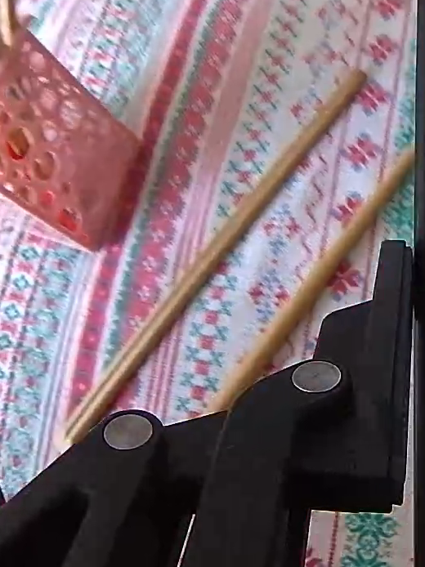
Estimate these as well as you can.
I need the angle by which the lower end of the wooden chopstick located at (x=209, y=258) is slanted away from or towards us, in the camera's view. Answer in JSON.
{"direction": "away", "degrees": 6}
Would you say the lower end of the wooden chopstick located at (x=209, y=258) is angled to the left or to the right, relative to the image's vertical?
left
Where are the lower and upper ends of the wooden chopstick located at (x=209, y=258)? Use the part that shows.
(x=65, y=445) and (x=362, y=71)
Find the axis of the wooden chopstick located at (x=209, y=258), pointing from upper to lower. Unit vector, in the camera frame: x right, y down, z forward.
[-0.62, 0.77, 0.12]
